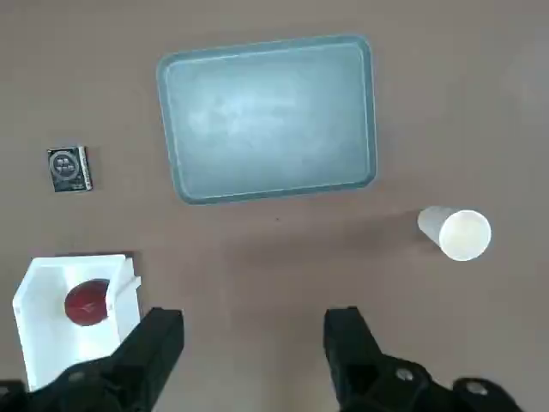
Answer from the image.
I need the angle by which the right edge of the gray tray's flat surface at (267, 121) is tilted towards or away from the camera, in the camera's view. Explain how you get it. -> Normal (right, down, forward): [0.00, 0.18, -0.98]
Result: towards by 1°
